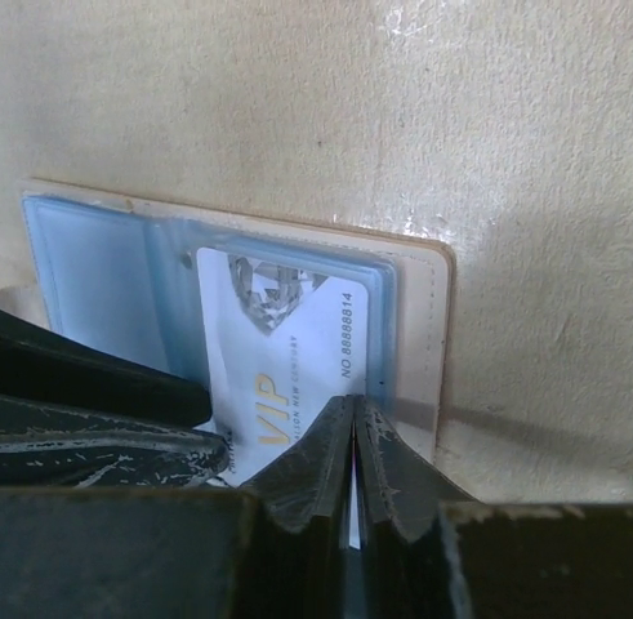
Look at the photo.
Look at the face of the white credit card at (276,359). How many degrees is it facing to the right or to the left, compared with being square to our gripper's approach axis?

28° left

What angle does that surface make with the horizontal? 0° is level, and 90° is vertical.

3°

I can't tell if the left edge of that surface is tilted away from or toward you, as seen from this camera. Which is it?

Away

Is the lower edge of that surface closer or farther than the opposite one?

Farther

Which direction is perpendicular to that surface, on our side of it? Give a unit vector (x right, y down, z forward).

[-0.51, 0.36, -0.78]

